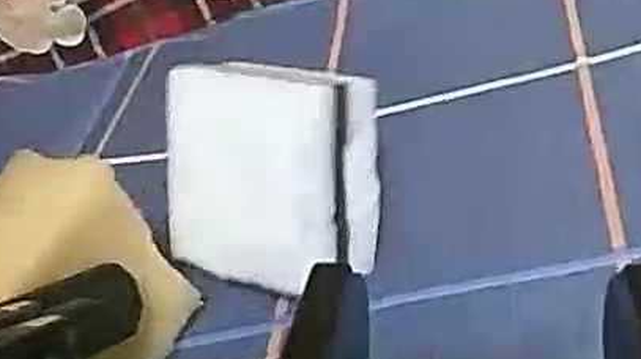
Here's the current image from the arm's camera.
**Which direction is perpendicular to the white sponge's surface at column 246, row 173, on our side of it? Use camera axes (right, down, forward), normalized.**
(-0.57, 0.14, -0.81)

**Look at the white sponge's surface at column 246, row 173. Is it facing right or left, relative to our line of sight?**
left

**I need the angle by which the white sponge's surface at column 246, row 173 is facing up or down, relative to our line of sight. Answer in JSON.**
{"direction": "down", "degrees": 10}

